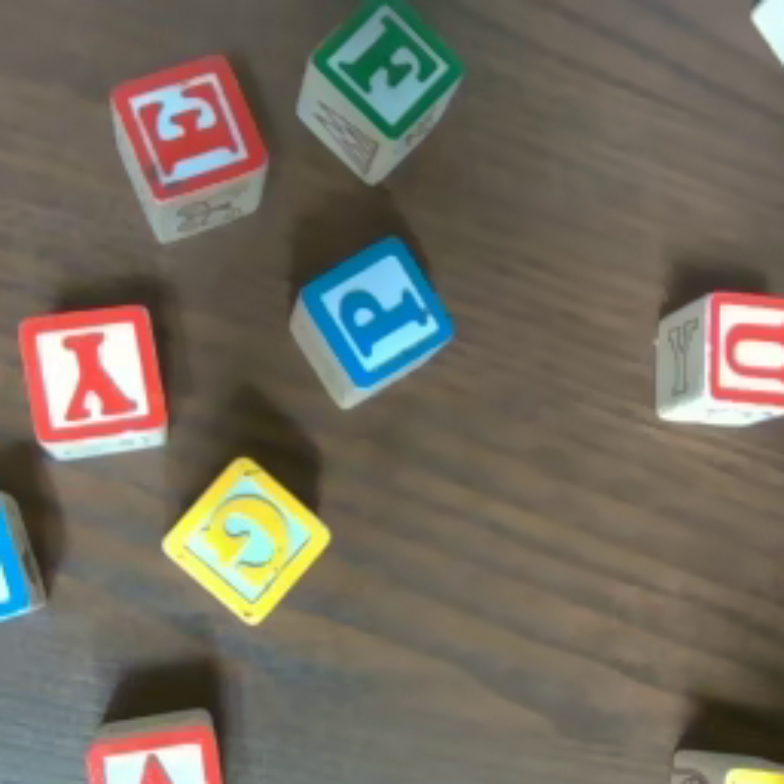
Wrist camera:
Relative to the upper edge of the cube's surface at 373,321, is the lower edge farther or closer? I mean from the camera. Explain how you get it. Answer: Normal (right, down, forward): [0.20, -0.17, -0.96]
Result: closer
